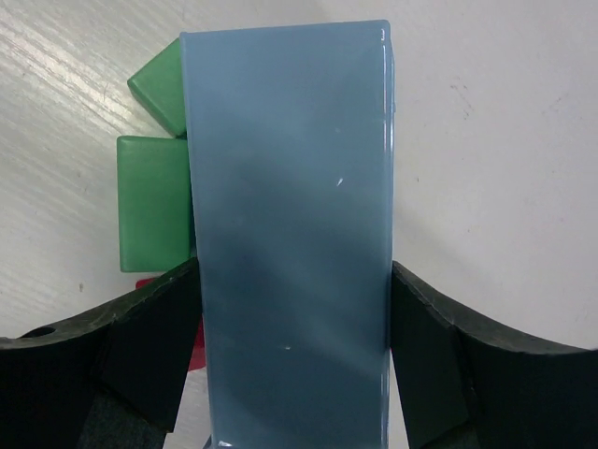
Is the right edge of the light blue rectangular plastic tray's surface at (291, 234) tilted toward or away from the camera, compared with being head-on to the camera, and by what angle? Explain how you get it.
Normal (right, down, forward): [-0.12, 0.17, -0.98]
Result: toward by 8 degrees

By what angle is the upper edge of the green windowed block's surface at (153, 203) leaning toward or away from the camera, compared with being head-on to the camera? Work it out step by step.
Normal (right, down, forward): [0.34, 0.17, -0.92]
Result: toward by 7 degrees

